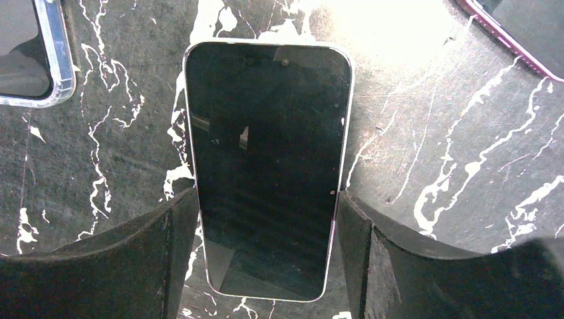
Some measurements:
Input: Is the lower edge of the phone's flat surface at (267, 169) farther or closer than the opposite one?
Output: farther
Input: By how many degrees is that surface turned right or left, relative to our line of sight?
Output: left by 7°
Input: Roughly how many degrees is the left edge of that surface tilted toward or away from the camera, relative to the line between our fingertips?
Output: away from the camera by 4°
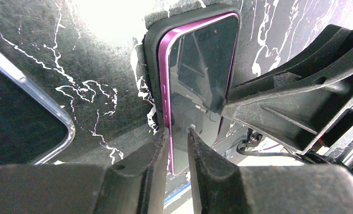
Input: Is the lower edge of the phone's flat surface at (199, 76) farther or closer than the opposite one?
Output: farther
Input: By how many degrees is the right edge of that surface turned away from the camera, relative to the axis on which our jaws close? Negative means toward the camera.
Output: 40
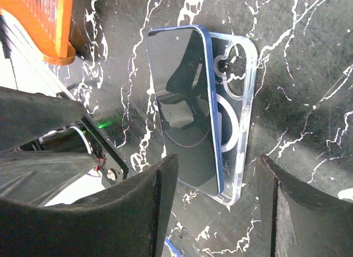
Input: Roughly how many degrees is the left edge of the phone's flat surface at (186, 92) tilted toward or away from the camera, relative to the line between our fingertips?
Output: away from the camera by 38°
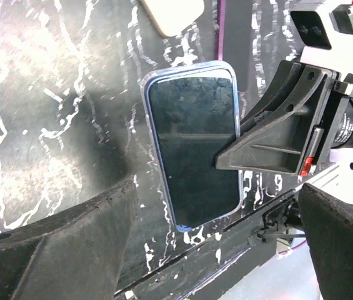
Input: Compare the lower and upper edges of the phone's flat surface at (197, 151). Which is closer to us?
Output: the upper edge
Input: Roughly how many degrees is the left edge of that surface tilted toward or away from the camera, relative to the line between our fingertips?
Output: toward the camera by 21°
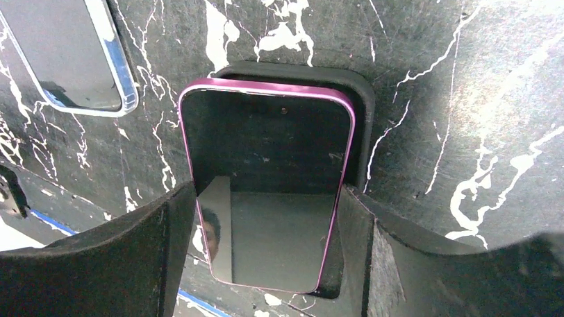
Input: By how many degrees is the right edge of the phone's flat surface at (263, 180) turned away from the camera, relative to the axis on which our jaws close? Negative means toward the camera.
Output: -8
